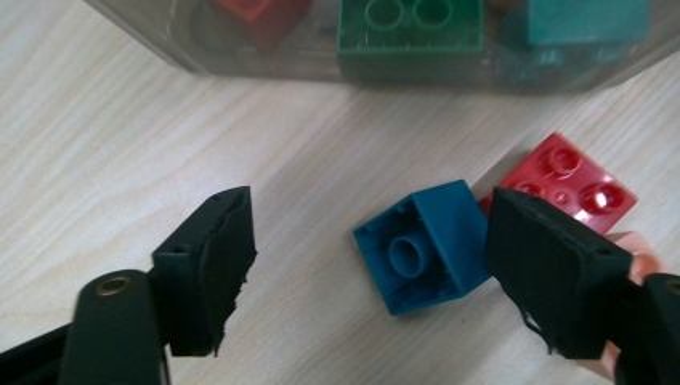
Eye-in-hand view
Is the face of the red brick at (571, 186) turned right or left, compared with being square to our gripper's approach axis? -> left
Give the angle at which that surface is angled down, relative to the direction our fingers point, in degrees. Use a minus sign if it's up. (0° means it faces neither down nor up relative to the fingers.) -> -28
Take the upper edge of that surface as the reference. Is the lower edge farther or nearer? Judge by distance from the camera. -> nearer
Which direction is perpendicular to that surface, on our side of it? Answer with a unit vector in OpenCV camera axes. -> (-0.13, -0.19, -0.97)
